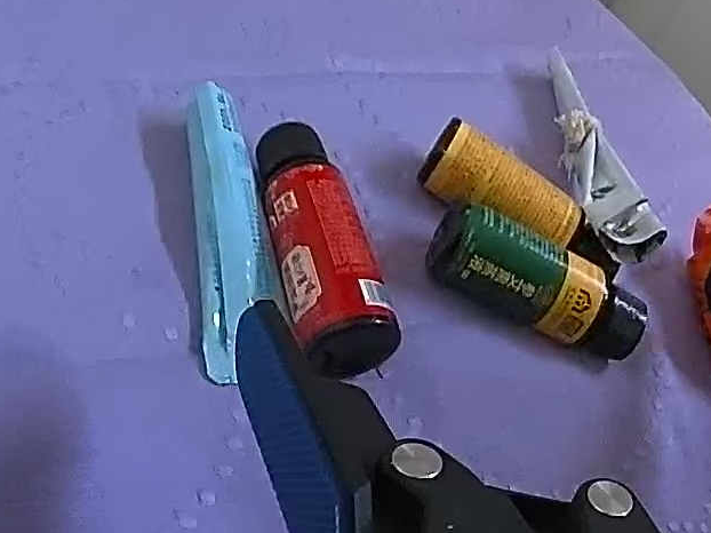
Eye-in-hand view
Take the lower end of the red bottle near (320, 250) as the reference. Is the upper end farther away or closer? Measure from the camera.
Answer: Farther away
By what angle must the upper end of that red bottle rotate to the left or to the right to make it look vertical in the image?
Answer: Turn it 17° right
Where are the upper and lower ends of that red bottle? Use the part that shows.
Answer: (278, 124) and (357, 376)
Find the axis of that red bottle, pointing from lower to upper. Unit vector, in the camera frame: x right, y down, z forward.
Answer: [-0.28, -0.78, 0.55]
